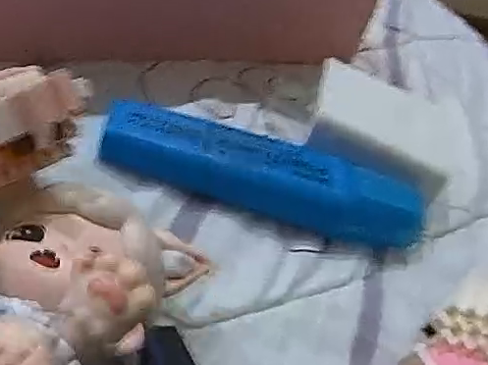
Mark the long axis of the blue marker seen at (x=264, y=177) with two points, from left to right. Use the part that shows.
(x=103, y=129) and (x=421, y=228)
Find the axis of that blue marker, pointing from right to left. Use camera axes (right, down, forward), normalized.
[-0.95, -0.28, -0.15]
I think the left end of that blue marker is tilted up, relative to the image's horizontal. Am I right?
yes
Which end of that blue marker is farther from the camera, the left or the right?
the right end
